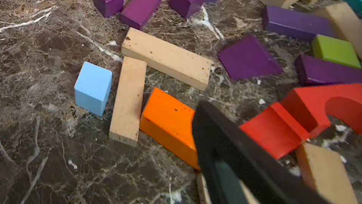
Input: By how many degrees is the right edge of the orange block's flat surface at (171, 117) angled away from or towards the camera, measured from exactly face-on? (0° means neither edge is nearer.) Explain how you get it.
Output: Normal (right, down, forward): x=0.23, y=-0.43, z=-0.87
Result: Away by 13°.
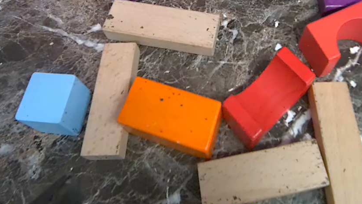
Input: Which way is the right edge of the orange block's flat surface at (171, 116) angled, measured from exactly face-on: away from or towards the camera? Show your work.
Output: Normal (right, down, forward): x=-0.16, y=-0.30, z=-0.94
Result: Towards.
